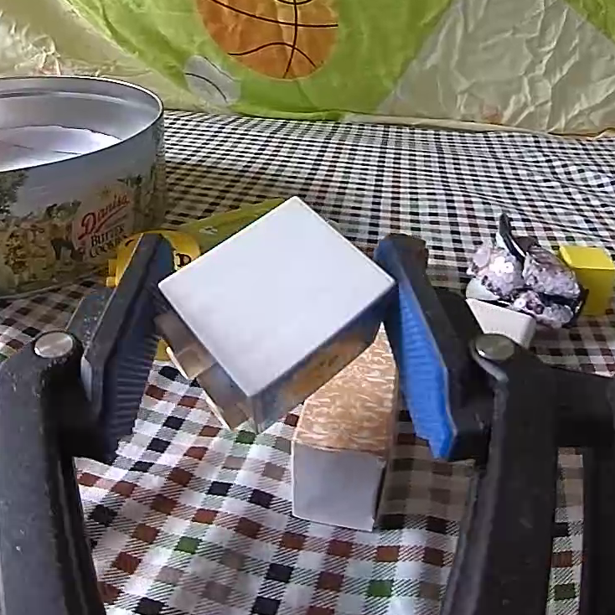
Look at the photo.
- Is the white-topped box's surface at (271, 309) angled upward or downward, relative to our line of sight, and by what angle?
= upward by 31 degrees
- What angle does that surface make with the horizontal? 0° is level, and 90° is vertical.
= 24 degrees
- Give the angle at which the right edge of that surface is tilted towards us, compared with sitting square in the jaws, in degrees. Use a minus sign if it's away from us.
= 2
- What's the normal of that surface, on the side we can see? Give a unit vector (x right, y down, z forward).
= (0.02, -0.52, -0.85)
